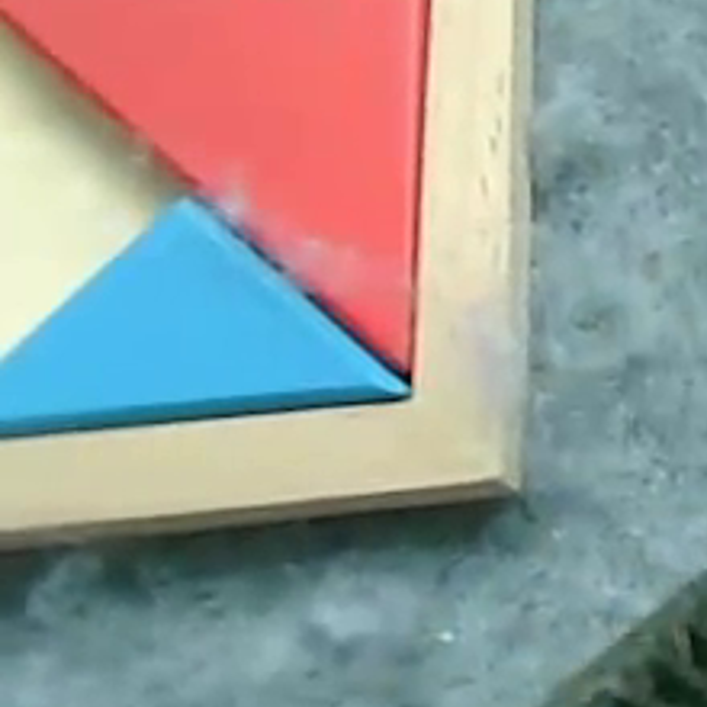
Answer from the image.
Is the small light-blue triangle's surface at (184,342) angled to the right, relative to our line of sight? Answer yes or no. No.
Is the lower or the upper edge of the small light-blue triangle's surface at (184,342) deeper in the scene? The upper edge.
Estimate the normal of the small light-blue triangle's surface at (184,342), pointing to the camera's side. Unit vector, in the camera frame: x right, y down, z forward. [-0.35, -0.28, -0.89]
